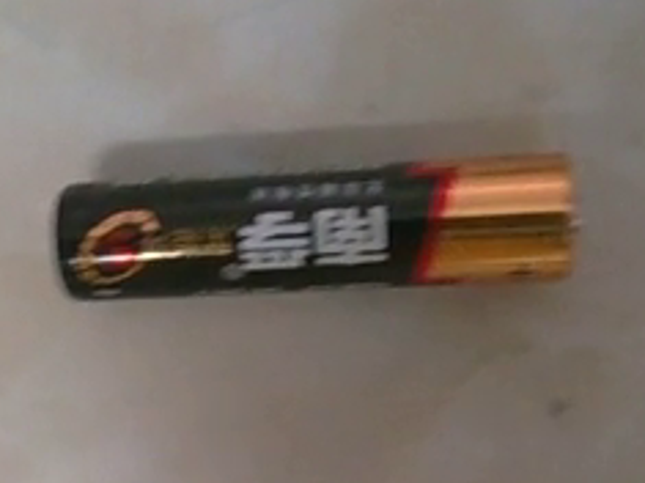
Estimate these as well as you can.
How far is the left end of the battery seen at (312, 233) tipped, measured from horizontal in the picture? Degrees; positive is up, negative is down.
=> -4
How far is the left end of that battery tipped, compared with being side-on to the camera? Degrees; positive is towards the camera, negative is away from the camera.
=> -4
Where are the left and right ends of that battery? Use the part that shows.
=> (57, 252) and (575, 215)
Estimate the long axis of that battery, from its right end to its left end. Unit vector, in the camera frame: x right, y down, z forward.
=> [-1.00, 0.06, 0.06]
